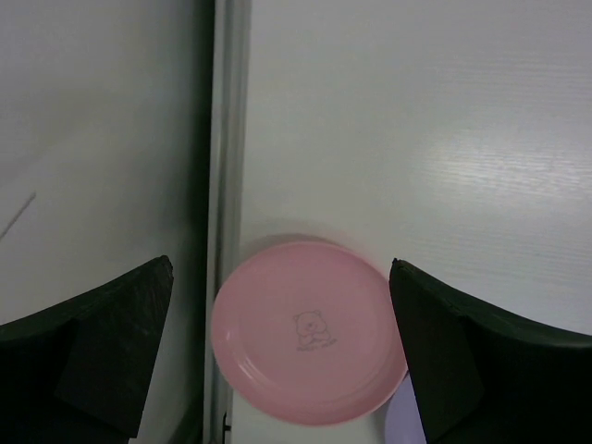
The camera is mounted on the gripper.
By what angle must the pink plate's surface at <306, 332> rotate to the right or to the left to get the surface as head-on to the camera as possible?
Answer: turn it to the right by 6°
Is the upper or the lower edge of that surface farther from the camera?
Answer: the lower edge
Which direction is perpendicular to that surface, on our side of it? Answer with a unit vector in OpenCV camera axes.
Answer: (-0.12, 0.18, -0.98)
